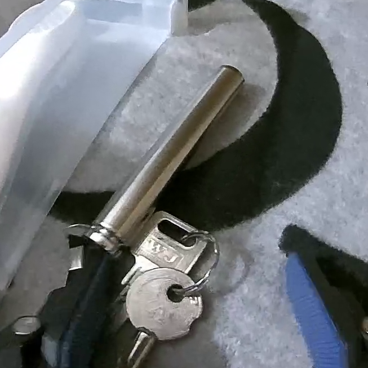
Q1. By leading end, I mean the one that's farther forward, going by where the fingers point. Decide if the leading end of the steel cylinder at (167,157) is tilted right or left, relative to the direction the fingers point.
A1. Right.

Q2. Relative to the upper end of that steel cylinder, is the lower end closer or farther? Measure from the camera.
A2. Closer.

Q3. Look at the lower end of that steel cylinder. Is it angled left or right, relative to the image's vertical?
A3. Left.

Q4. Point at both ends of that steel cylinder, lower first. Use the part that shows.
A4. (99,246) and (236,69)

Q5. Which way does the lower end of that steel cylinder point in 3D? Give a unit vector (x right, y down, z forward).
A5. (-0.52, 0.73, -0.44)

